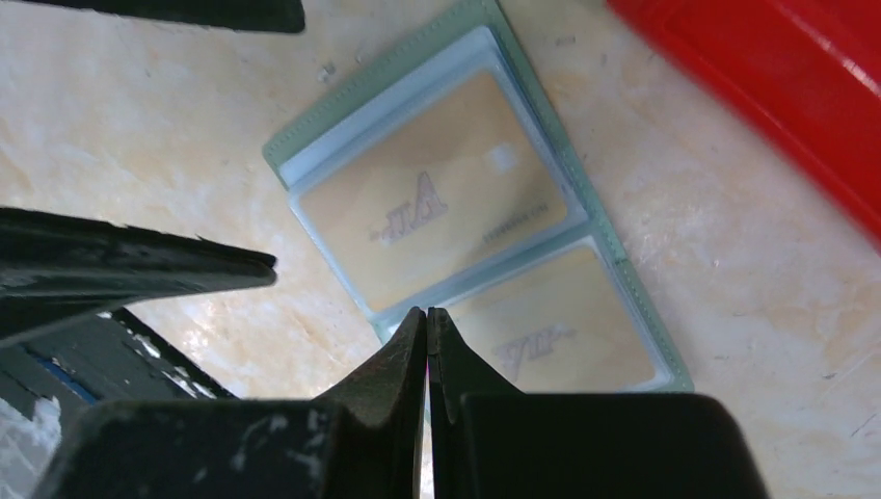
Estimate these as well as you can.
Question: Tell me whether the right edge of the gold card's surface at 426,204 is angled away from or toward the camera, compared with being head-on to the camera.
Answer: toward

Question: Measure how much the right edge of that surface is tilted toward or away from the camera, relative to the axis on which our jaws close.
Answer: 13° toward

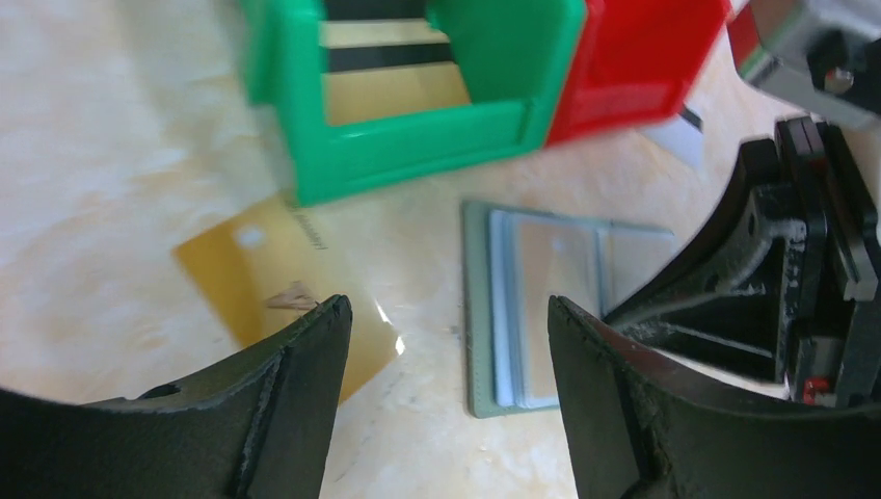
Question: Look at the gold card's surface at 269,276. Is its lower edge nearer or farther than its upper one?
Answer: nearer

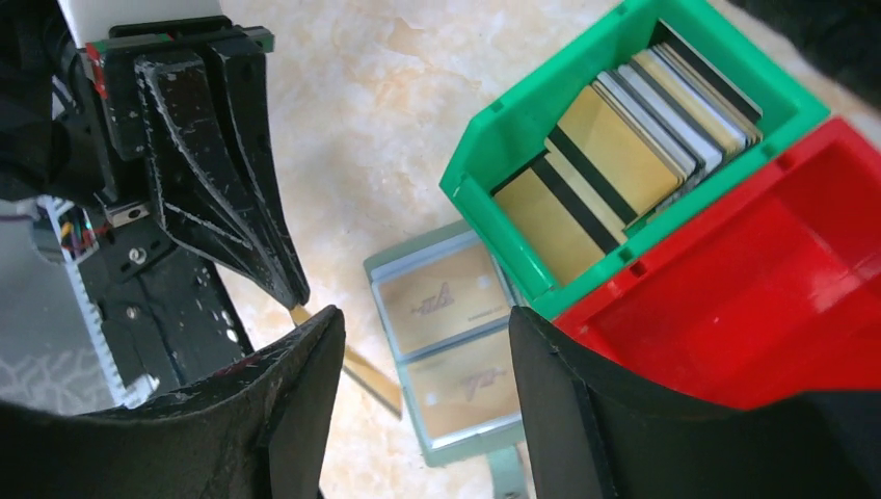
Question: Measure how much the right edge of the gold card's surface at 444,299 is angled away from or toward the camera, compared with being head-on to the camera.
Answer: 13° toward

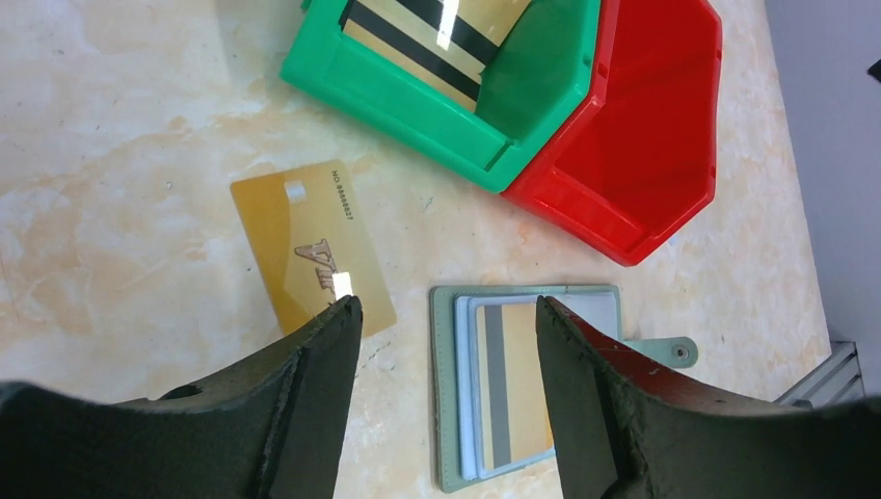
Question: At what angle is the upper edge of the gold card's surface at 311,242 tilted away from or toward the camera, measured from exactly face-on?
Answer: 8° away

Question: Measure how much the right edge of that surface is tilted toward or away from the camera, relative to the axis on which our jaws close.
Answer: 35° away

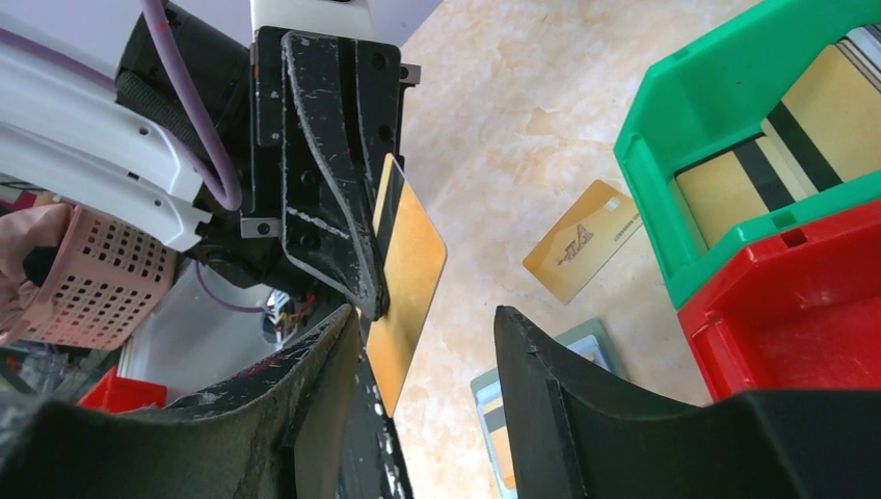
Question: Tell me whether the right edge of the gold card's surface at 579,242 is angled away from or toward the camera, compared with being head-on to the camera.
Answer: toward

